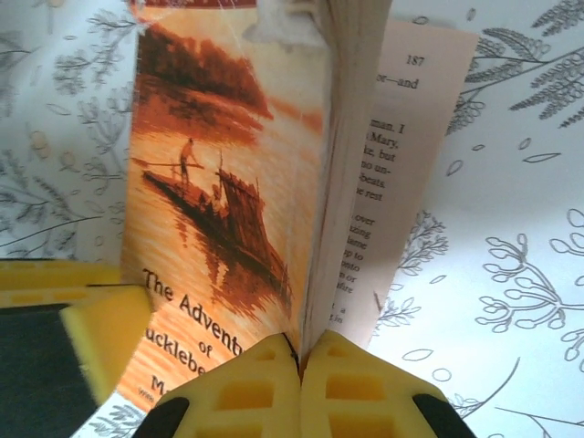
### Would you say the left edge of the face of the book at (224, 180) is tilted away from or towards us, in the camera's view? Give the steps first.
Normal (right, down, forward): x=-0.55, y=0.17, z=-0.82
Result: Away

